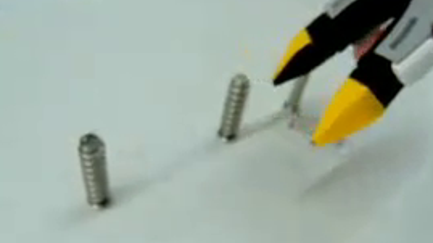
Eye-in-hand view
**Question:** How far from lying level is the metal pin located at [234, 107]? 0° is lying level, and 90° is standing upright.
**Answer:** 88°

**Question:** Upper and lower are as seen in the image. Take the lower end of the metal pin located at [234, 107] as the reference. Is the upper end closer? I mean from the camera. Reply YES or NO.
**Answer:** YES

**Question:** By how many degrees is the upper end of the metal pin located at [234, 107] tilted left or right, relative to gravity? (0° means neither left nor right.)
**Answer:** 0°

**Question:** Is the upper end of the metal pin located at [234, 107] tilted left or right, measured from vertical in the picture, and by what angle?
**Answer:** right by 13°

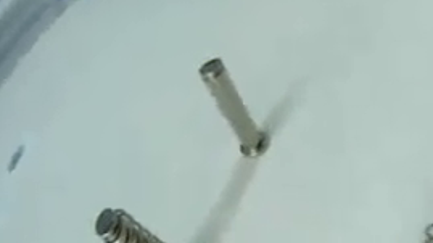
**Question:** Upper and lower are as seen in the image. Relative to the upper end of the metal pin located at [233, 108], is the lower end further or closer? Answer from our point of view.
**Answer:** further

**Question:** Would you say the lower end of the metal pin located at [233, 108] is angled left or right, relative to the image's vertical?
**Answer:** right

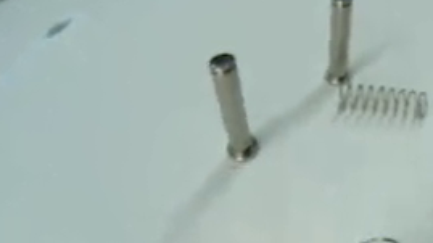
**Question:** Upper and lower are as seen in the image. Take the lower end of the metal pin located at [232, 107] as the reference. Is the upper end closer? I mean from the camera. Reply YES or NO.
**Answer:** YES

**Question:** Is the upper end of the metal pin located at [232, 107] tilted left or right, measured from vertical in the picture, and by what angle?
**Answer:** left by 14°

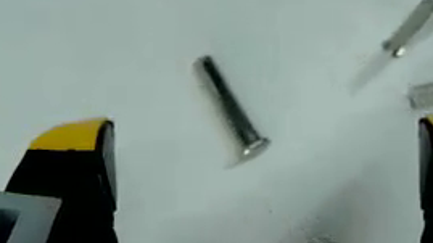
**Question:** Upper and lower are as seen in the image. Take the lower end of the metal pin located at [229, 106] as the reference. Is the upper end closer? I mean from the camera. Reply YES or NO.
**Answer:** NO

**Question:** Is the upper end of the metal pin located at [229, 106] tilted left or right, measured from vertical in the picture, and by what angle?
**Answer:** left by 30°

